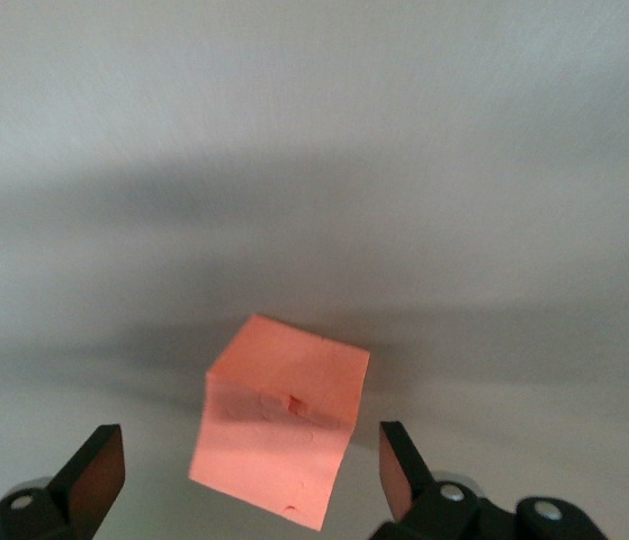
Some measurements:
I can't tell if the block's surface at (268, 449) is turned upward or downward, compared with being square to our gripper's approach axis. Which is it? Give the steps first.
Normal (right, down, forward): x=-0.26, y=0.28, z=-0.93
Fingers: x=-0.09, y=-0.11, z=0.99
Result: Down
